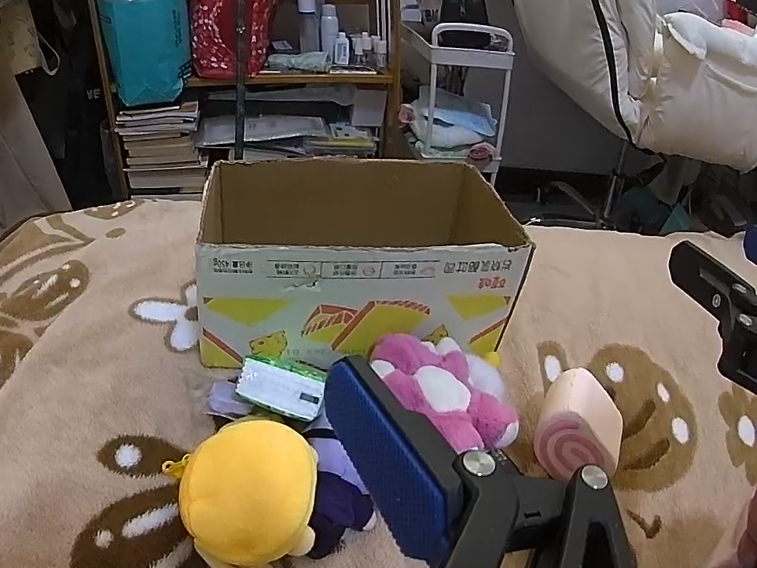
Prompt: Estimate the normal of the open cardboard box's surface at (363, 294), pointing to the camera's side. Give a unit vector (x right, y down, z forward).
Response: (0.19, 0.63, -0.75)

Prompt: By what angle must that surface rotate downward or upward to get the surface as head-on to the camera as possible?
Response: Turn it upward by 41°.

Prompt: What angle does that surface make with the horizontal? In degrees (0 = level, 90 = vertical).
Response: 90°.

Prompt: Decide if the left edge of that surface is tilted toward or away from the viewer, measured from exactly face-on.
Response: Toward the viewer.

